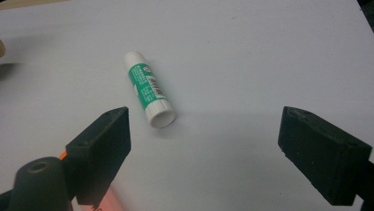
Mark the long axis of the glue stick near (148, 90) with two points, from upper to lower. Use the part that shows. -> (130, 51) and (164, 126)
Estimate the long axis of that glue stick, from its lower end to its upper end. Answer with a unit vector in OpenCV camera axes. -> (-0.42, -0.73, 0.54)
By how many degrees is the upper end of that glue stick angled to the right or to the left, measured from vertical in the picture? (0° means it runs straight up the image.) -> Left by 25 degrees
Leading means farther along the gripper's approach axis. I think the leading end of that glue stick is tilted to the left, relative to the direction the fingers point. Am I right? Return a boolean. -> True
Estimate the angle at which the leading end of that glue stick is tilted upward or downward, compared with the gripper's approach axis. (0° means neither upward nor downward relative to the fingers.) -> Up by 35 degrees
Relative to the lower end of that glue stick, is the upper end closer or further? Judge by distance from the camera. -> Further
